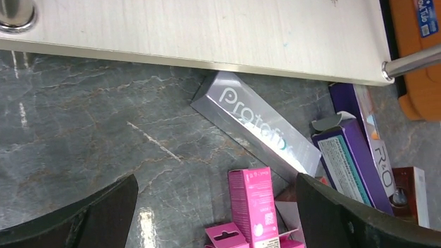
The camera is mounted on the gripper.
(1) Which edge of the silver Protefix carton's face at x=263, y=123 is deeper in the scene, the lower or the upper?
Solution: upper
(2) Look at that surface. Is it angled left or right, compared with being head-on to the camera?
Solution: right
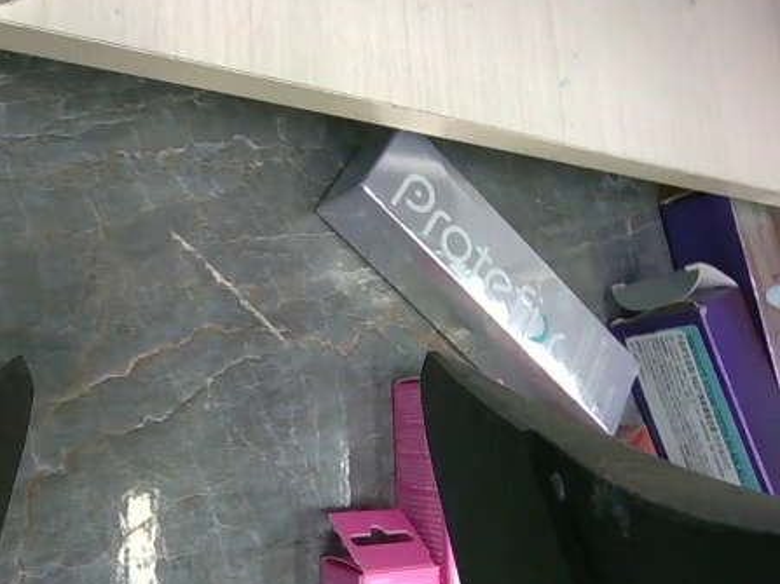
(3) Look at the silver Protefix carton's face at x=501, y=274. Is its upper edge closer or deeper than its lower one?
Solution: deeper
